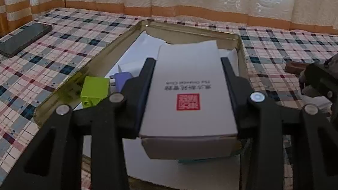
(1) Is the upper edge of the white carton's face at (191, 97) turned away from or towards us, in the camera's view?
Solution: Away.
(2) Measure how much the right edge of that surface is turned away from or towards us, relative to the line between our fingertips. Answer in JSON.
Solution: {"direction": "towards", "degrees": 4}
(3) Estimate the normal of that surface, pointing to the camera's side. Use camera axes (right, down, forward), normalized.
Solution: (-0.11, -0.68, -0.72)
